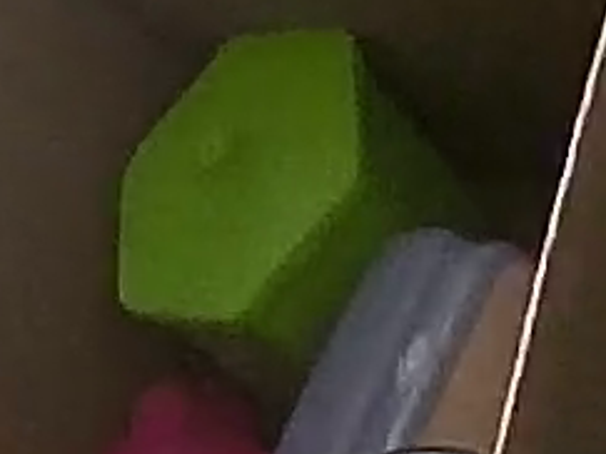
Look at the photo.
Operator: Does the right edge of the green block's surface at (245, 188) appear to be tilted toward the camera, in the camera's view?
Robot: yes
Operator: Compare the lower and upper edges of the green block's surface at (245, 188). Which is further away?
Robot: the upper edge
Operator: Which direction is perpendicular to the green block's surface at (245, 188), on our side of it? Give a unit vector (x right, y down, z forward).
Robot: (-0.61, -0.47, -0.64)
